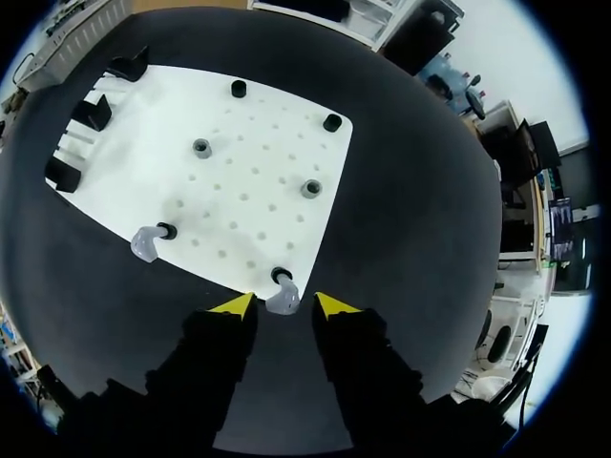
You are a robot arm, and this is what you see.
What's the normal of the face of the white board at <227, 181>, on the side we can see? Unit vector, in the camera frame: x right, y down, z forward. [0.28, -0.07, -0.96]
